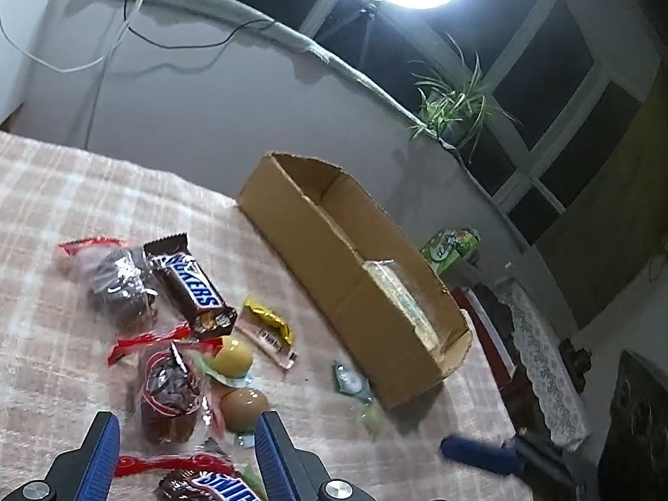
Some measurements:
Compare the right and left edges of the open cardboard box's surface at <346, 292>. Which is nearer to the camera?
Right

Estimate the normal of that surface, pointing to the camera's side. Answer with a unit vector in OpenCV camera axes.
x=-0.51, y=0.14, z=-0.85

